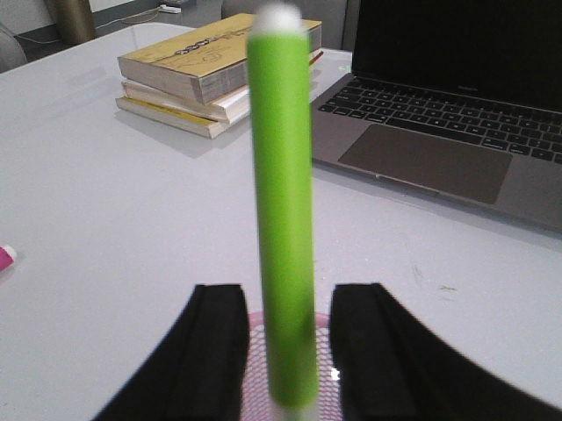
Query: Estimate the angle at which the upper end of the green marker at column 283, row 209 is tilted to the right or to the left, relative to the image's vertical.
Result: to the left by 3°
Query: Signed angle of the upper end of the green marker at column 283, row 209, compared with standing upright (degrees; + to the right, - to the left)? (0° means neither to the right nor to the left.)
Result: 2
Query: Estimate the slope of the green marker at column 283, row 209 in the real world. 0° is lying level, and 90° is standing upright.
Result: 68°
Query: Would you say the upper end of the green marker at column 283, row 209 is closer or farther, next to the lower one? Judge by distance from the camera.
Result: closer
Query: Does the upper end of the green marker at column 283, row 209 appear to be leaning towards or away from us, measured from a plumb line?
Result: away from us
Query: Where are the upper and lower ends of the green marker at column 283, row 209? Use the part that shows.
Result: column 274, row 3 and column 293, row 420
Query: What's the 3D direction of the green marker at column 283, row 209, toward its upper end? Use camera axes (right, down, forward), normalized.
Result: (-0.05, -0.95, -0.31)
